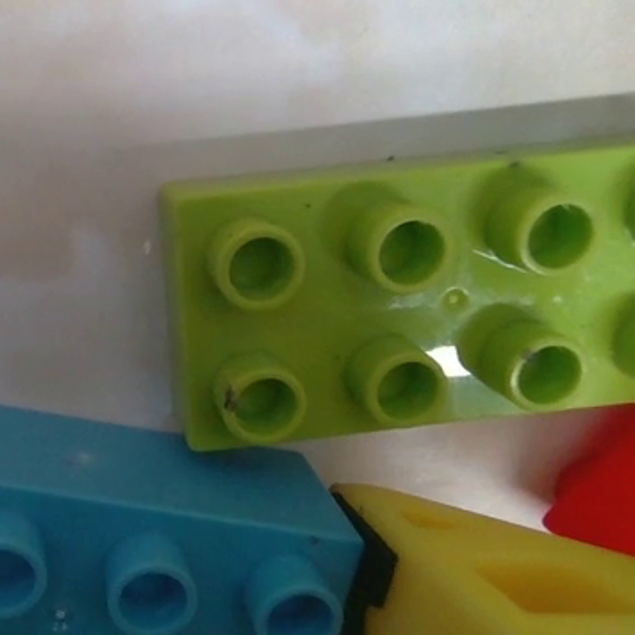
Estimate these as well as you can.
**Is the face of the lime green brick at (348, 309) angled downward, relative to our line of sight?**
Yes

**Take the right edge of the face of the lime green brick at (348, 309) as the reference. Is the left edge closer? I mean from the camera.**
Yes

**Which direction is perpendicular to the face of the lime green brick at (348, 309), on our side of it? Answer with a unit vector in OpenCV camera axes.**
x=0.34, y=0.29, z=-0.89

